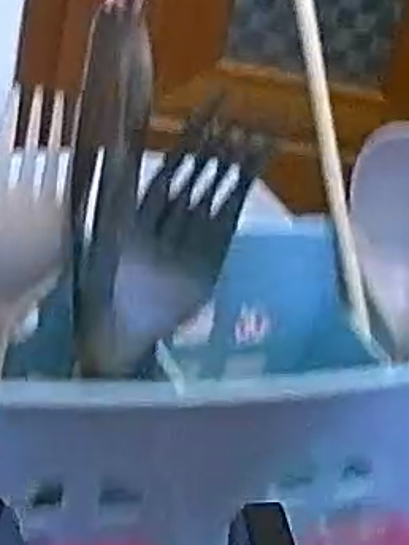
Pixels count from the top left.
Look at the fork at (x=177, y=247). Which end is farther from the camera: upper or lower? Lower
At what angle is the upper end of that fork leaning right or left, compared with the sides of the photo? Right by 26 degrees
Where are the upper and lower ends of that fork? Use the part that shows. (x=242, y=113) and (x=111, y=381)
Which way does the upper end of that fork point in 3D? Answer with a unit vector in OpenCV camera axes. x=0.44, y=-0.89, z=-0.16
